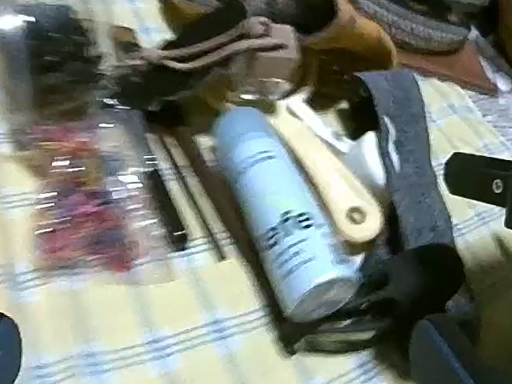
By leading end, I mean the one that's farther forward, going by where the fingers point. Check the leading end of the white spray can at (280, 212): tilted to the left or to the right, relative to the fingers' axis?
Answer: left
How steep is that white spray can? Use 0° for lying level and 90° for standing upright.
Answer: 6 deg
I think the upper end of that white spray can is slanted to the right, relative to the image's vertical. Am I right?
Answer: nope
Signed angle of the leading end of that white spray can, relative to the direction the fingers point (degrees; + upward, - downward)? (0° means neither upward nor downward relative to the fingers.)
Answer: 31
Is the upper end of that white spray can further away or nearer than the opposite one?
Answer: further away
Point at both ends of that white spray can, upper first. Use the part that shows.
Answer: (226, 109) and (332, 316)
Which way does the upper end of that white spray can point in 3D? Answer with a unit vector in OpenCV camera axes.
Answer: x=-0.35, y=-0.71, z=0.61
